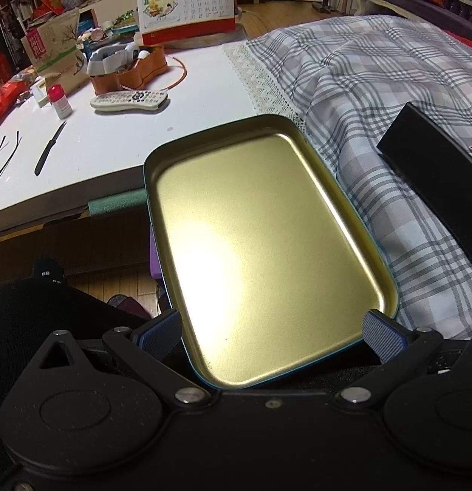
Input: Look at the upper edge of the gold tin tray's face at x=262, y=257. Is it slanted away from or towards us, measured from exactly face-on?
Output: Away from us.
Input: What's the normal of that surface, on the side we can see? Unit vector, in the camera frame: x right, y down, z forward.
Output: (-0.09, -0.47, -0.88)
